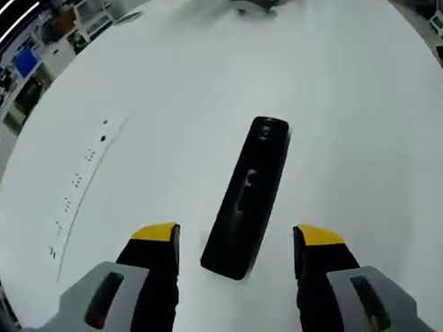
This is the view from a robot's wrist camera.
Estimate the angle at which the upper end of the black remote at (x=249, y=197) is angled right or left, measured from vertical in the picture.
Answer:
18° right
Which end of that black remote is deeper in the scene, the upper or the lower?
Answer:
upper
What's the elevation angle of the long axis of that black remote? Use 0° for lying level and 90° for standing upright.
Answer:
1°
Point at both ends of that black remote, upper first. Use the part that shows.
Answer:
(x=273, y=117) and (x=222, y=275)
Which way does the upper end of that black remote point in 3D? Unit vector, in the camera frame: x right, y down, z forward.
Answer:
[0.35, -0.89, 0.30]
